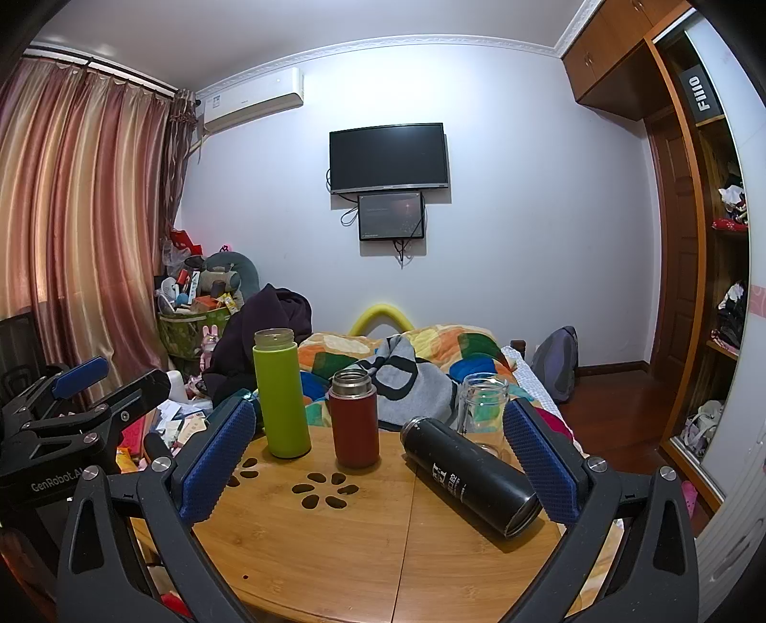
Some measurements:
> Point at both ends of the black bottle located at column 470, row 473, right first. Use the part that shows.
column 533, row 521 and column 408, row 422
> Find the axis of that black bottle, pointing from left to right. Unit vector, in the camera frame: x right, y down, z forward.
x=0.44, y=0.13, z=-0.89
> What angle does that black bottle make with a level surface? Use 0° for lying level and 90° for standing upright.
1 deg
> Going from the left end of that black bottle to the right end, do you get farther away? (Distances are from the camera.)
No
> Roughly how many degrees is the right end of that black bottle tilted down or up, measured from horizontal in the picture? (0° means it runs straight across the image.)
Down by 38 deg
